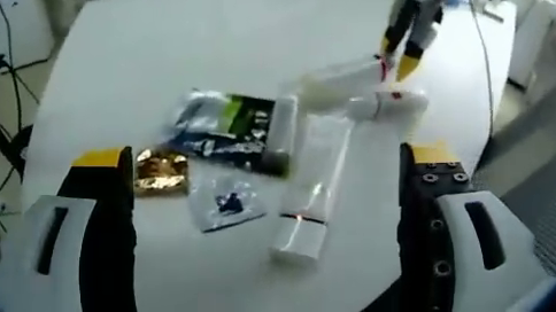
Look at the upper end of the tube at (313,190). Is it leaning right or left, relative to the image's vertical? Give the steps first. Ends: upper (332,115); lower (288,261)
Result: Right
